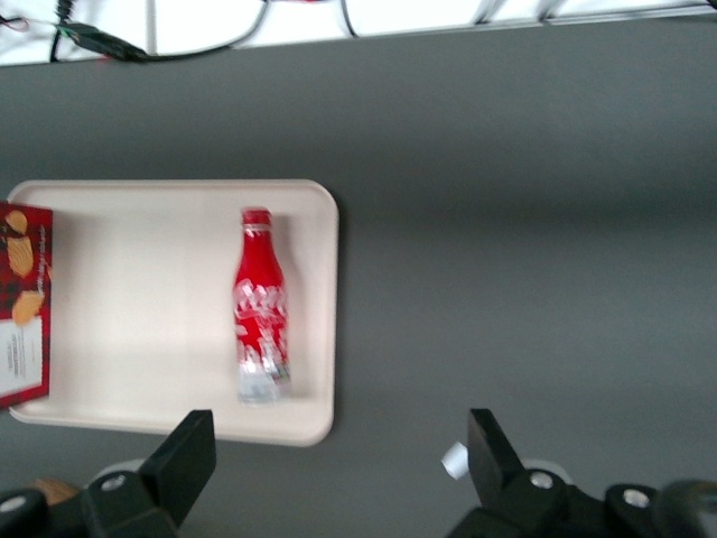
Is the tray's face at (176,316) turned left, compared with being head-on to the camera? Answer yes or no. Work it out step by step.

Normal (right, down, forward): [-0.12, -0.03, -0.99]
Result: Yes

